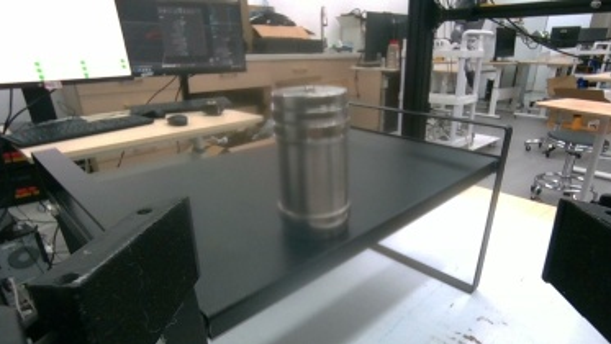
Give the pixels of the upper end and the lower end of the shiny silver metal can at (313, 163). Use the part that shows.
(309, 85) and (317, 238)
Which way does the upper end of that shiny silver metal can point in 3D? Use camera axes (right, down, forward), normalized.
[-0.05, -0.94, -0.34]
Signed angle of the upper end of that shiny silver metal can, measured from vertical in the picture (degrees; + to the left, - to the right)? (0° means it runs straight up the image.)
3
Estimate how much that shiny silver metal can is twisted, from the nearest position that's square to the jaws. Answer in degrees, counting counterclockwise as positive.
1
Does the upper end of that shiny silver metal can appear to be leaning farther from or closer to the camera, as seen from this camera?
closer
